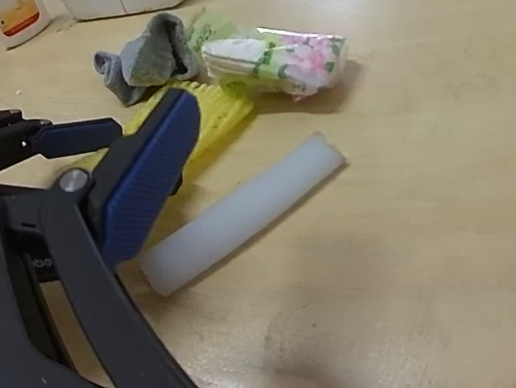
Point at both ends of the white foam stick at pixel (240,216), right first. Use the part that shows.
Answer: (332,144) and (146,279)
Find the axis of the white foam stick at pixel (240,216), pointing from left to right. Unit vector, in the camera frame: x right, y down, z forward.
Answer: x=0.78, y=-0.61, z=0.11
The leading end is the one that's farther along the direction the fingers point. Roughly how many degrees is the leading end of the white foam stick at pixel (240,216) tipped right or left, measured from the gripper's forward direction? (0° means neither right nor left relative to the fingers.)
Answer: Right by 45 degrees.
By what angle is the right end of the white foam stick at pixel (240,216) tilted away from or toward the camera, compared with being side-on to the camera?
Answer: Away by 3 degrees.
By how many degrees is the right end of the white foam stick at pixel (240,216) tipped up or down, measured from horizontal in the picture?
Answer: Up by 36 degrees.
